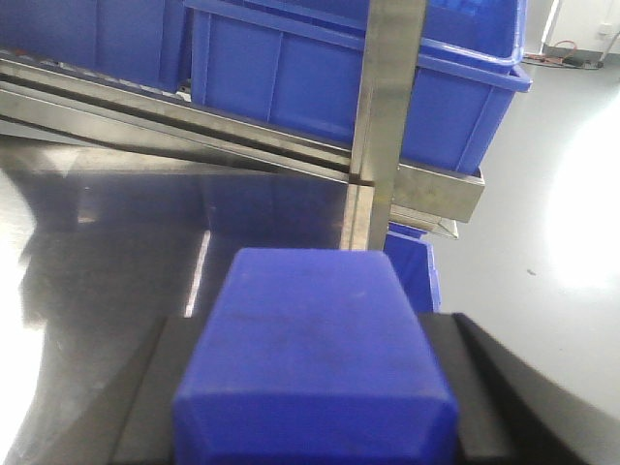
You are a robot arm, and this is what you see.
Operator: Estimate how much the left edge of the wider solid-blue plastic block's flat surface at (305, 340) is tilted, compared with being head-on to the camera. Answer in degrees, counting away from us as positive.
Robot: 1
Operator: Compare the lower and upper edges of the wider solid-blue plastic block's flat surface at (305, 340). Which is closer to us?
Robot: lower
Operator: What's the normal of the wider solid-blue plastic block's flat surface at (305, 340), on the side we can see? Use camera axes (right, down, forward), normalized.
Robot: [0.00, -0.92, -0.39]
